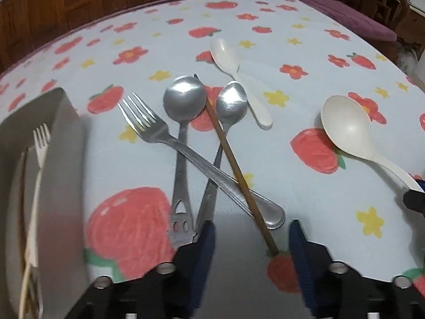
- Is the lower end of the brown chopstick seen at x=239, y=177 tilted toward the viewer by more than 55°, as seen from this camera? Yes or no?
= no
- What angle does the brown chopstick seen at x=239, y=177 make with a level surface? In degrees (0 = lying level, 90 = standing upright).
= 1°
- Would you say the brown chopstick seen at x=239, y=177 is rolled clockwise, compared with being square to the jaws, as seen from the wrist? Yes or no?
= no
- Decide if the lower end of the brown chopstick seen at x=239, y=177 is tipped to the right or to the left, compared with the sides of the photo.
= right
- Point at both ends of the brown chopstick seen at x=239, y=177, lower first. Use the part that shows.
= x=275, y=255 and x=205, y=98
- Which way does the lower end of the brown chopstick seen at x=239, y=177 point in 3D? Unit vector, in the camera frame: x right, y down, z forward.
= x=0.30, y=0.78, z=-0.55
